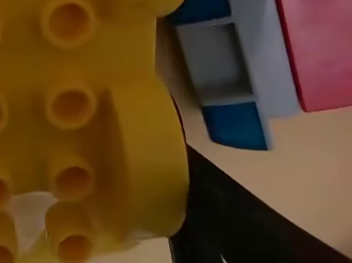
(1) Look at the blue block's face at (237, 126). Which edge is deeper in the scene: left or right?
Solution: left
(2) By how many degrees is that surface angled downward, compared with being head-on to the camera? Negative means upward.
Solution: 44
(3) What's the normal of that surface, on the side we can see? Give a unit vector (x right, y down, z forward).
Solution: [-0.27, 0.69, -0.67]
